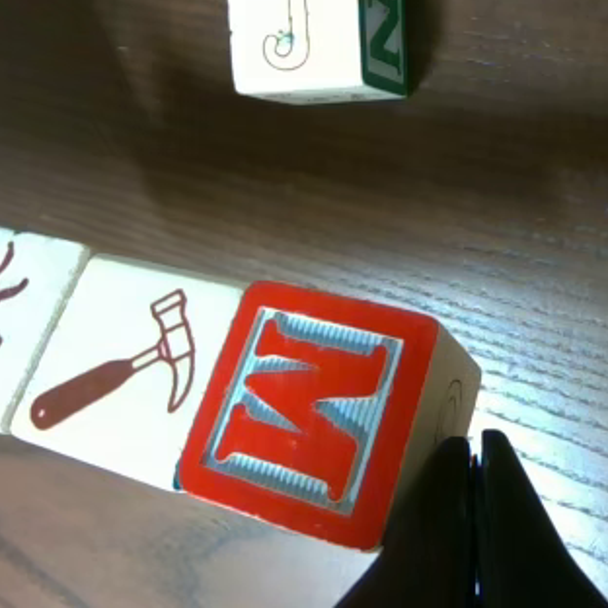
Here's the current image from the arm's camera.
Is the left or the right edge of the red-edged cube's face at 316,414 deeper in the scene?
Left.
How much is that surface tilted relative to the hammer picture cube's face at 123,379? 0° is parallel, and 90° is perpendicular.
2°.
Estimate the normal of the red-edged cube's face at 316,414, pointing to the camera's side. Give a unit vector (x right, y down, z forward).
x=-0.41, y=-0.30, z=-0.86
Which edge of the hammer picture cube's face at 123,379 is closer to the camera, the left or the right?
Right.
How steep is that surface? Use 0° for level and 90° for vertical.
30°.
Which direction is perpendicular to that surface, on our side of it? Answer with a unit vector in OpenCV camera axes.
x=-0.44, y=-0.30, z=-0.85
